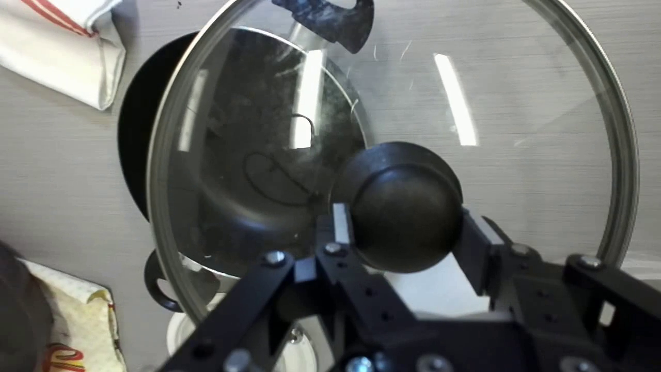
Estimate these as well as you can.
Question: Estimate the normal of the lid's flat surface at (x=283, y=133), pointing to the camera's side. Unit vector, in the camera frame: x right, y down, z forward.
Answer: (-0.02, 0.11, -0.99)

